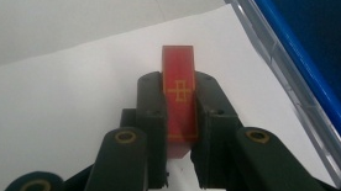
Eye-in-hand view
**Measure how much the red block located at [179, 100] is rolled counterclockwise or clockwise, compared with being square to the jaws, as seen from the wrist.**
2° counterclockwise

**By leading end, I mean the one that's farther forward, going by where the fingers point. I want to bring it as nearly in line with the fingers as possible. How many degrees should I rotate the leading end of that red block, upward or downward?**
turn it 50° downward

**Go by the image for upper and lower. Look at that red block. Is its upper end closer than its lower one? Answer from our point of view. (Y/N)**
N

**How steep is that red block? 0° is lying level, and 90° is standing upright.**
1°

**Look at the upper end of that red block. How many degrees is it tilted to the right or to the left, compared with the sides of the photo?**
4° to the left

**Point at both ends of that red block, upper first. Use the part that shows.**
[176, 45] and [183, 157]

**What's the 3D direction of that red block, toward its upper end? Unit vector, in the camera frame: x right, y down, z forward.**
[-0.05, -0.95, 0.32]

